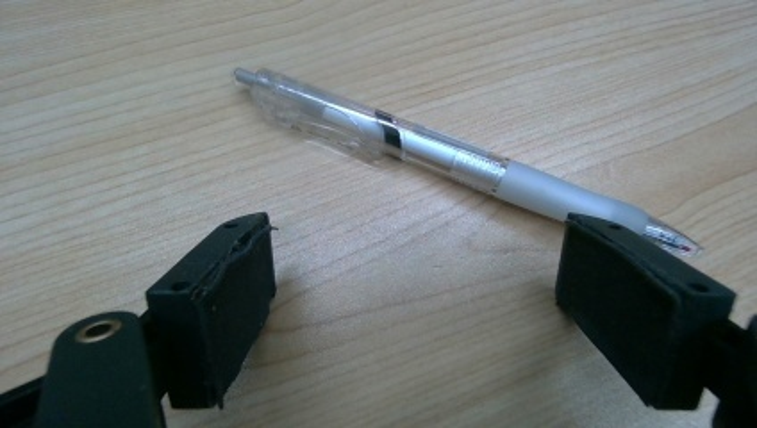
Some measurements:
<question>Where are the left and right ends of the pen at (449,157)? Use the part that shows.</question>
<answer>(231,84) and (703,244)</answer>
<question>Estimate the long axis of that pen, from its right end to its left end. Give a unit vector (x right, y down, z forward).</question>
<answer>x=-0.91, y=-0.35, z=0.22</answer>
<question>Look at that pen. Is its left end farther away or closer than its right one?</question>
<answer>farther away</answer>
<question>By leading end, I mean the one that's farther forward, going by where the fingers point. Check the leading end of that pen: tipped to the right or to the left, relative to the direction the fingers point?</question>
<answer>to the left</answer>
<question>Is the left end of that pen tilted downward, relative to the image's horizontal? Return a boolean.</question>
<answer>false</answer>
